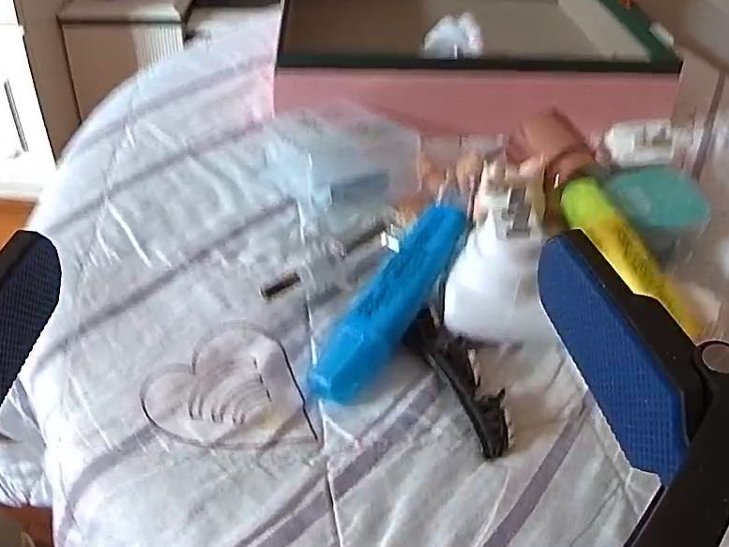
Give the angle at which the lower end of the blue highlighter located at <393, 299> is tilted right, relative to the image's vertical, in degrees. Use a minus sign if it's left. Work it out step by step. Ends: lower <316, 402>; upper <464, 192>
Result: -35
